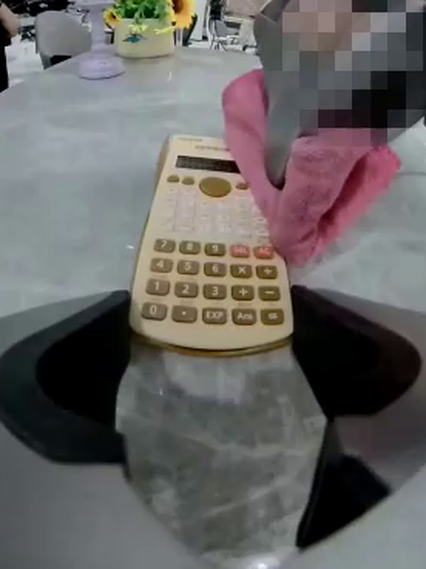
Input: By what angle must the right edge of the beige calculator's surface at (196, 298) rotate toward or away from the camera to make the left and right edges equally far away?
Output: turn it toward the camera by 4°
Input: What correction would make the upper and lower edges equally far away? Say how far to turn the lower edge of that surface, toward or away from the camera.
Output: turn it away from the camera by 21°
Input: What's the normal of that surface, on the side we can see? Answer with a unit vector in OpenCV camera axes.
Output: (0.12, -0.40, -0.91)
